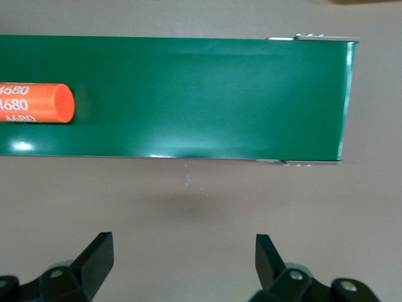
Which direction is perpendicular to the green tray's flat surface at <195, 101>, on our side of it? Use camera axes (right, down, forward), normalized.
[0.00, 0.19, -0.98]
